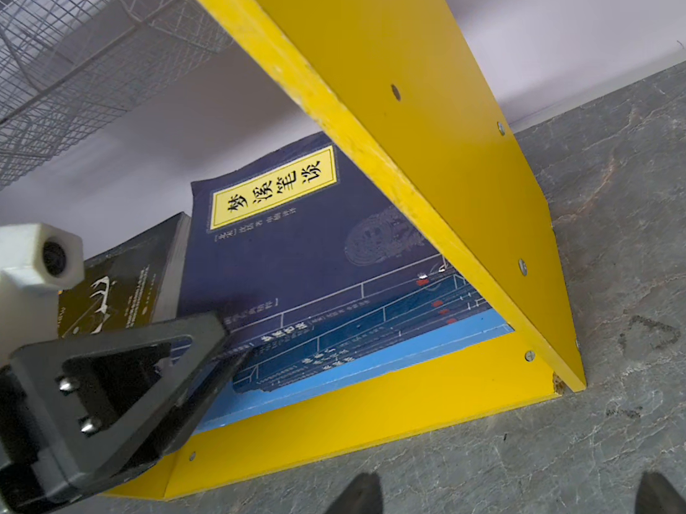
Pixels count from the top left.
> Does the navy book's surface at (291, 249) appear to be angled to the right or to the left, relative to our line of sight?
Left.
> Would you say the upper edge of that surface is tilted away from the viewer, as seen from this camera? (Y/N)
Y
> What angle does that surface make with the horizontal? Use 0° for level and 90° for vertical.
12 degrees.
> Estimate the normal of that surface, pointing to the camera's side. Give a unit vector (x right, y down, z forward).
x=-0.54, y=-0.42, z=-0.73
